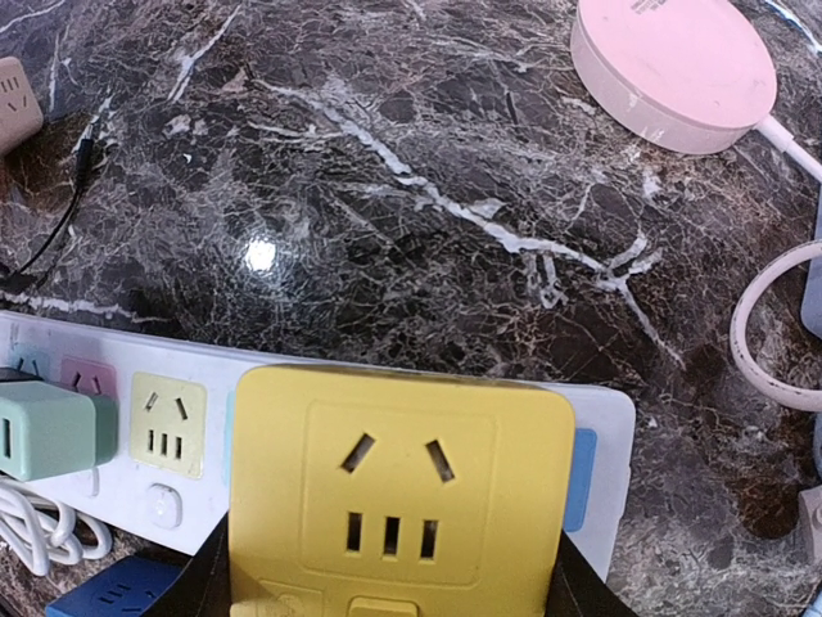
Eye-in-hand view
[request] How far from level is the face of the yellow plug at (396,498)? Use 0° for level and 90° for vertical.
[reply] 2°
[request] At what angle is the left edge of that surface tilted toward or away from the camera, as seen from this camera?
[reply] 4° away
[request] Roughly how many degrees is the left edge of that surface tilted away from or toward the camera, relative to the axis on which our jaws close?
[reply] 3° away
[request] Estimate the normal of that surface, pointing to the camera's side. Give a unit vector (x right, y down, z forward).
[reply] x=-0.04, y=-0.14, z=-0.99
